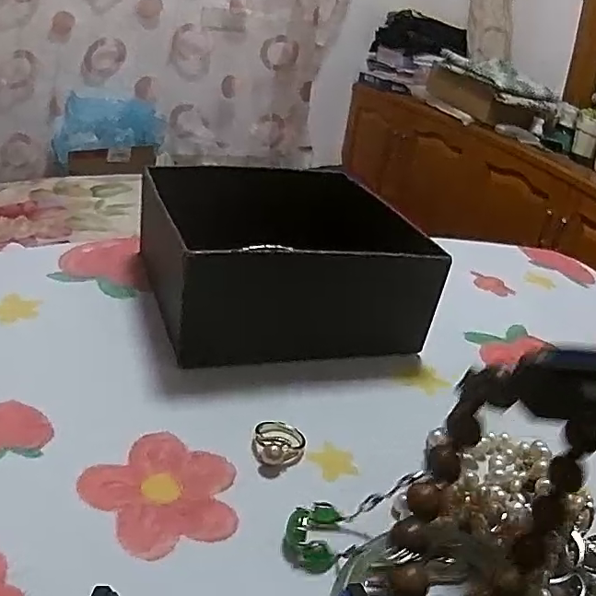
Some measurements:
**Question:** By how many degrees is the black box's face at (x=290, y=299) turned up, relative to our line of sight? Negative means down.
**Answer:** -33

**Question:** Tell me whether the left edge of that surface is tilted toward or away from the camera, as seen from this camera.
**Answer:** Toward the camera.

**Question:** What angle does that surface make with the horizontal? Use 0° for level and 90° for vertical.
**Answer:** 89°.

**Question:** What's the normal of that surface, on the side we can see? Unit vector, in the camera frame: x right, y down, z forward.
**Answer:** [0.34, 0.51, -0.79]

